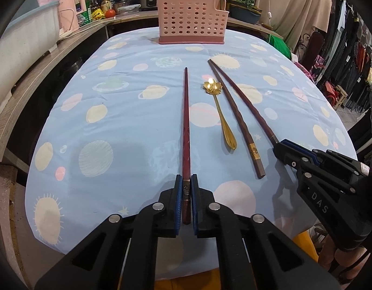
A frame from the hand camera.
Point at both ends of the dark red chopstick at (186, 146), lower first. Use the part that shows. (186, 224) and (185, 67)
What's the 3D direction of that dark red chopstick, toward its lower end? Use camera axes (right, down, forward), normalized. (0.00, 0.85, -0.53)
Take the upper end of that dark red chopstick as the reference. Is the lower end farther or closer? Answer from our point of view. Closer
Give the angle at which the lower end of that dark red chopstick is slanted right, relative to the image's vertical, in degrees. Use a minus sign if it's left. 0
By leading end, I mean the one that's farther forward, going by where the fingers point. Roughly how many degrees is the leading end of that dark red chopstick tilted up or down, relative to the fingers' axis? 41 degrees up
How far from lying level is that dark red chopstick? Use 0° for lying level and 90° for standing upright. 2 degrees
